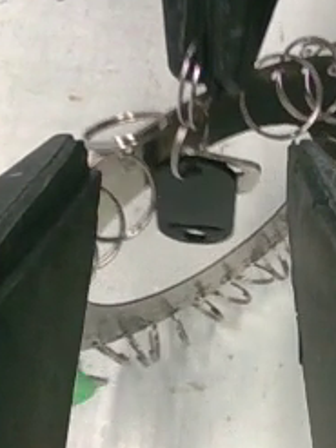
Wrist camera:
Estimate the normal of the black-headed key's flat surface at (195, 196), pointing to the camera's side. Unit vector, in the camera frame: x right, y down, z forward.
(0.10, 0.66, -0.75)
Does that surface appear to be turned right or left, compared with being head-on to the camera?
Right
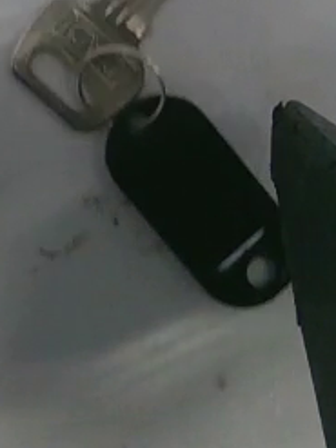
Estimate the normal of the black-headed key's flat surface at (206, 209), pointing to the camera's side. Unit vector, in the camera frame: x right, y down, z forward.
(0.15, 0.30, -0.94)
